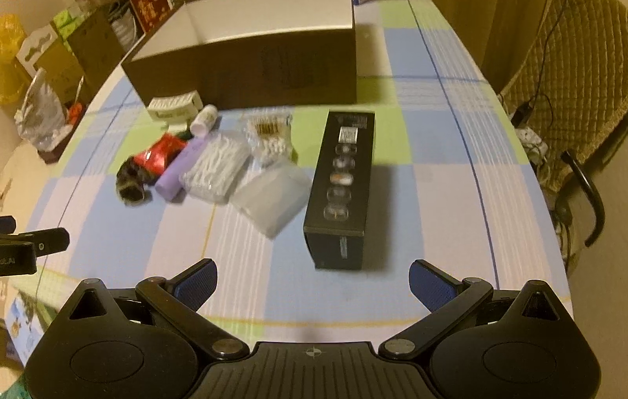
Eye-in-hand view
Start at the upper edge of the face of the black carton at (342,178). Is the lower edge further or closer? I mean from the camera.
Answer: Closer.
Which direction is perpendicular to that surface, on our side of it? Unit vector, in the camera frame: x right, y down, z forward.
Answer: (-0.13, -0.53, -0.84)
